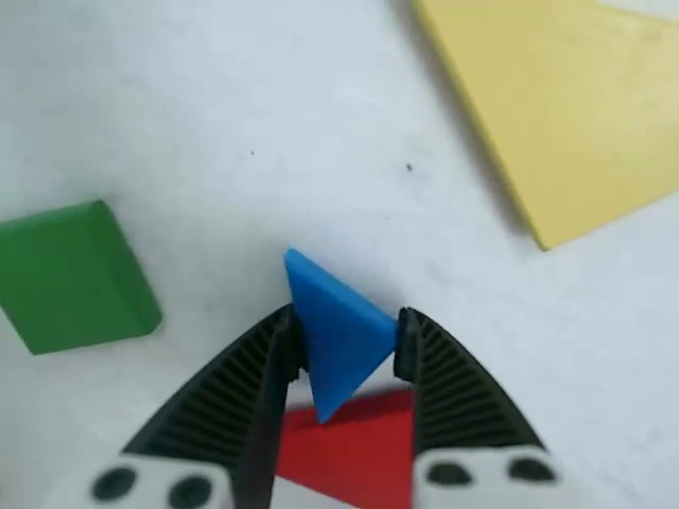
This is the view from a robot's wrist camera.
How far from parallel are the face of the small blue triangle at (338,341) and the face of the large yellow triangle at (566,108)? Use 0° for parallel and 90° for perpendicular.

13°.

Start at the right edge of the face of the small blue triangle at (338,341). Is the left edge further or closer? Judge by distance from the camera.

Further.

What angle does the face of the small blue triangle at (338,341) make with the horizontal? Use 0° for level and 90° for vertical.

13°.

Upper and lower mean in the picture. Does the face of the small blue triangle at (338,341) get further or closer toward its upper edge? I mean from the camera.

Closer.

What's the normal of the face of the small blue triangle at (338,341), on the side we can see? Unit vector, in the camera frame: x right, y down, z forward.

x=-0.29, y=0.38, z=-0.88

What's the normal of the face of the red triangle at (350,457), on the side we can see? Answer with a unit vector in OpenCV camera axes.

x=-0.07, y=0.44, z=-0.89

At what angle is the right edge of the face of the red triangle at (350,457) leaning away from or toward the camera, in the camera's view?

4° toward the camera.

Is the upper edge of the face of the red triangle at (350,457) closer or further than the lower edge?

Closer.

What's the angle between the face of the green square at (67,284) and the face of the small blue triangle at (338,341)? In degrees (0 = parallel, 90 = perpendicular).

12°.

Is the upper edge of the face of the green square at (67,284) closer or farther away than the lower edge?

Closer.

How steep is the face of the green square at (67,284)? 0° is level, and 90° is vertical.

1°.

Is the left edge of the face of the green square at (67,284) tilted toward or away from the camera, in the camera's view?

Away from the camera.

